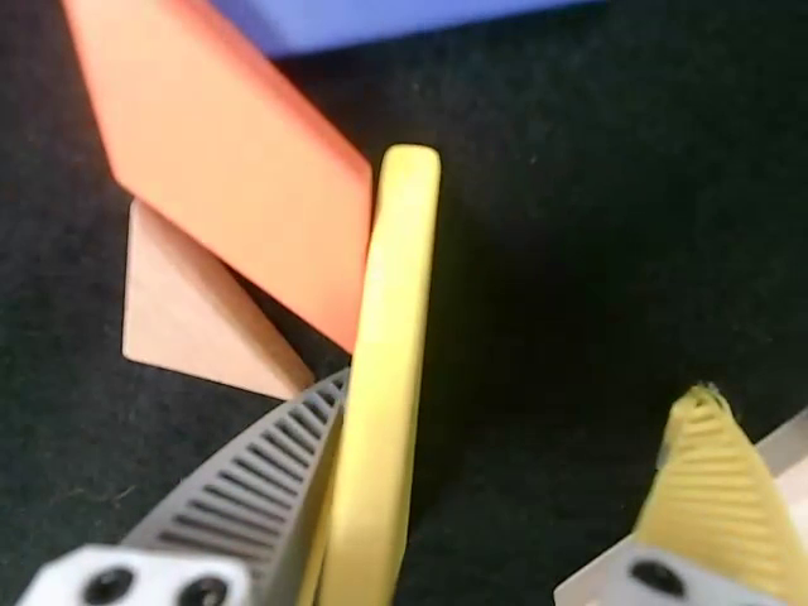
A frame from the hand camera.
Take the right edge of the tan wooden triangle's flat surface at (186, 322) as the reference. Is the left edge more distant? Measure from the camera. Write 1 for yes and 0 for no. 1
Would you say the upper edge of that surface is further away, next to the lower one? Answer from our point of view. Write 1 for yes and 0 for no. 0
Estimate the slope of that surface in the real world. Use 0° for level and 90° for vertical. 4°.
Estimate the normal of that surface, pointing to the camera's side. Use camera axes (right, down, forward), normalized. [-0.07, 0.54, -0.84]
